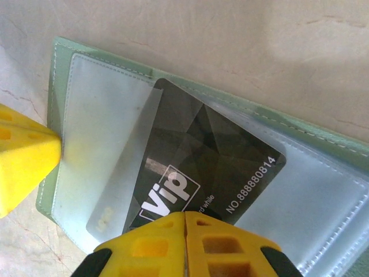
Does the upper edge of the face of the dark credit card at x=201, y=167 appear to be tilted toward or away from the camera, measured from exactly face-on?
toward the camera
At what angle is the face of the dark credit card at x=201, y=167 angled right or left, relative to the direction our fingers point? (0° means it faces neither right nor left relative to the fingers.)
left by 22 deg
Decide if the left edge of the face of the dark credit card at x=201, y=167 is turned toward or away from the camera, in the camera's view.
away from the camera
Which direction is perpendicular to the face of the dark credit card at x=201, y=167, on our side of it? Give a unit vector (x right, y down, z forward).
[-0.36, 0.16, -0.92]
